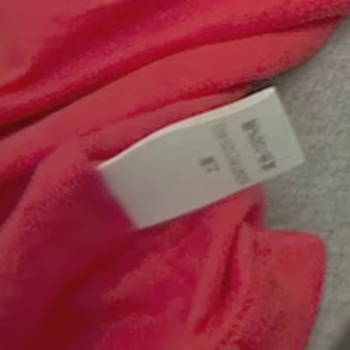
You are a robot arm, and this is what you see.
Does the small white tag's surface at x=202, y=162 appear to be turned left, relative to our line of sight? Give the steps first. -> Normal (right, down, forward): x=0.20, y=0.73, z=-0.65
Result: Nope.
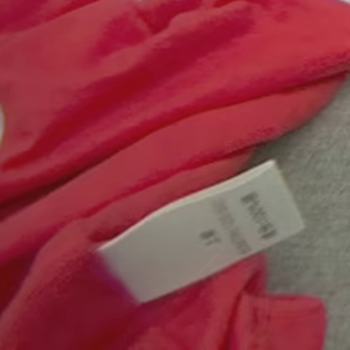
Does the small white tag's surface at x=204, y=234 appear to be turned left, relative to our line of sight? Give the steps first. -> Normal (right, down, forward): x=0.19, y=0.68, z=-0.71
Result: Nope.
